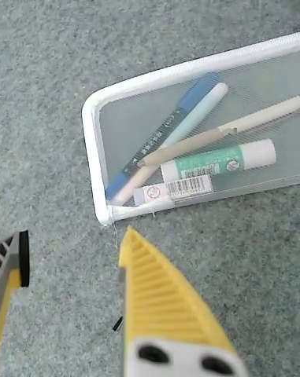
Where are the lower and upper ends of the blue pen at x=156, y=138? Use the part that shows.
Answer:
x=105, y=197 and x=215, y=71
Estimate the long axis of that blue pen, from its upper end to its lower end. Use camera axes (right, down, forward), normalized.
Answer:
[-0.63, 0.76, -0.16]
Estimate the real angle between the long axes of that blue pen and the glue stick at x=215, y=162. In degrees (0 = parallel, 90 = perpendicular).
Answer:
40 degrees.
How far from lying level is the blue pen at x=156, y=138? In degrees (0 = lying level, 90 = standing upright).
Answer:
1 degree.
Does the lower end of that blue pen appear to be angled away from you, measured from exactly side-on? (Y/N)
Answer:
N
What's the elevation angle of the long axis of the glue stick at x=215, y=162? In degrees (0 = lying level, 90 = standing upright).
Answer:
4 degrees.
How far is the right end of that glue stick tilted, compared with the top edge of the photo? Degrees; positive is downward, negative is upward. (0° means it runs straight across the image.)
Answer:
-11
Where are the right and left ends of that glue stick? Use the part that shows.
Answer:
x=275, y=151 and x=162, y=172
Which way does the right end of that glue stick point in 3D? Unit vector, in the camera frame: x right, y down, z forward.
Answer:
[0.98, -0.19, 0.02]
